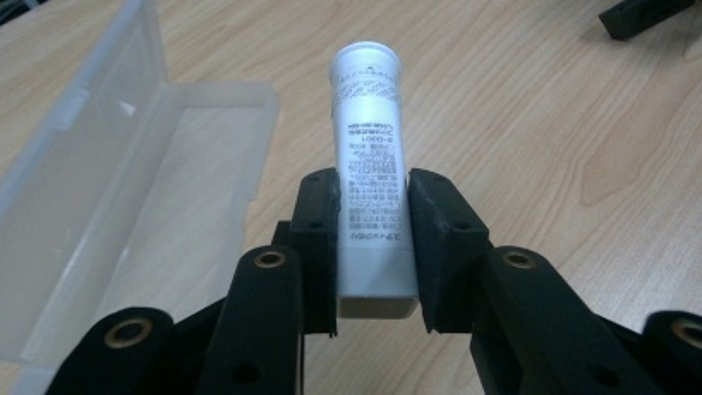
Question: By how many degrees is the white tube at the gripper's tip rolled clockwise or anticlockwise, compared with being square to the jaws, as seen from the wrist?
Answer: anticlockwise by 3 degrees

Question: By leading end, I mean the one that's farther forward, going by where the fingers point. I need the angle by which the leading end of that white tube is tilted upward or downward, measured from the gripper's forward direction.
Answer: up by 48 degrees

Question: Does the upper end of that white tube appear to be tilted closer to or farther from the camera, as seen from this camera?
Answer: farther

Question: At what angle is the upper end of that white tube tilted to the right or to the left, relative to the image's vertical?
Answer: left by 5 degrees

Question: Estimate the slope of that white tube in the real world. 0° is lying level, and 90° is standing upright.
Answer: 7 degrees

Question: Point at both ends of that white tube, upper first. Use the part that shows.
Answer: [360, 42] and [382, 317]

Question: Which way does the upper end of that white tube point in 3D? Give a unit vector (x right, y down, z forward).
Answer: [-0.05, -0.92, 0.40]

